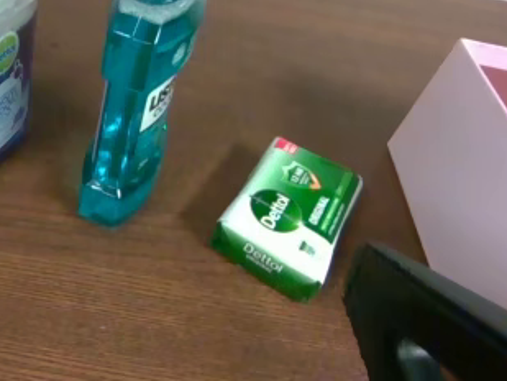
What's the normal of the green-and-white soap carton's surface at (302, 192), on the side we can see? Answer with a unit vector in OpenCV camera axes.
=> (0.28, -0.64, -0.71)
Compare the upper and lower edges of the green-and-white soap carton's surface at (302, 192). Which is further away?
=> the upper edge
